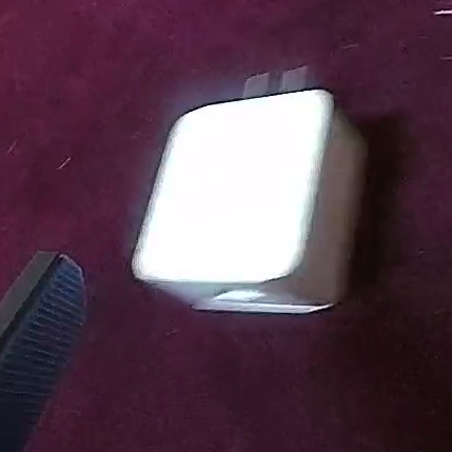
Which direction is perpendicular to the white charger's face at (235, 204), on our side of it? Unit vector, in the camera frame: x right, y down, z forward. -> [-0.56, -0.39, -0.73]
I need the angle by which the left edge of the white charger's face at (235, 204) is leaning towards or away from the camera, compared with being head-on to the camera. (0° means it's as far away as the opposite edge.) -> Away from the camera by 37°
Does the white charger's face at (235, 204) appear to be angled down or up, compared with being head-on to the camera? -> Up
